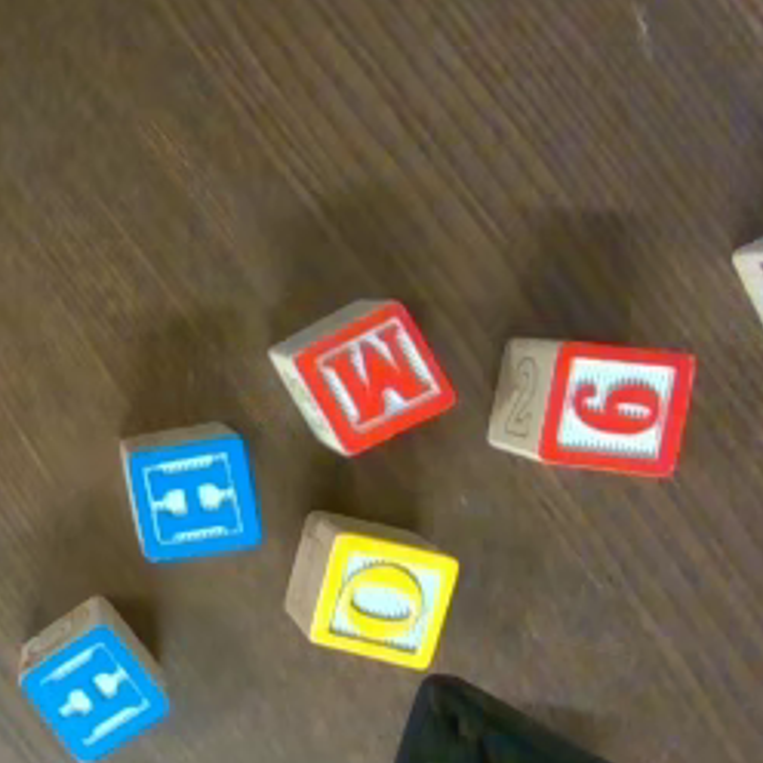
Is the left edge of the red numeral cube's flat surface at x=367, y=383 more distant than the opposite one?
No

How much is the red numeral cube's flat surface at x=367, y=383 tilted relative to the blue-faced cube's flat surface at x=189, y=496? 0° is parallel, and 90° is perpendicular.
0°

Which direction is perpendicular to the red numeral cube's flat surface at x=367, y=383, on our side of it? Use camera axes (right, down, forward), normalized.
(0.28, 0.07, -0.96)

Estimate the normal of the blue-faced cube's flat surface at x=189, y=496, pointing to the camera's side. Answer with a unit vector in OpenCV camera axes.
(0.28, 0.08, -0.96)

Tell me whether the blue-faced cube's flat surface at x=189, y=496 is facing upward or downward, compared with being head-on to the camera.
Down

